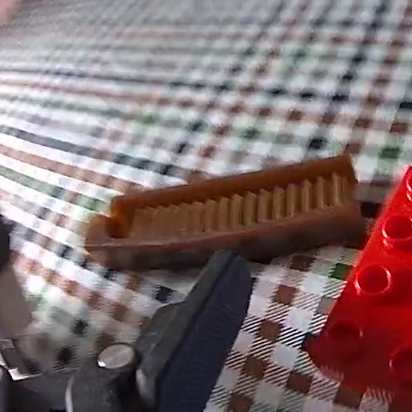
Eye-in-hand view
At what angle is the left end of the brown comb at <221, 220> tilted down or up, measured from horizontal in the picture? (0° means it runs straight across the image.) 11 degrees down
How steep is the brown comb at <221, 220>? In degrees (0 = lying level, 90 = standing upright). 1 degree
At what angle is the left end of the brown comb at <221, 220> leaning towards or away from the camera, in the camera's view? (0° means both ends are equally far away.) 25 degrees away from the camera
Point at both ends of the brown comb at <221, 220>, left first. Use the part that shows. <83, 244> and <360, 192>
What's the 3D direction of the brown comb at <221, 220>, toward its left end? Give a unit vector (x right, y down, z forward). (-0.90, 0.18, 0.41)
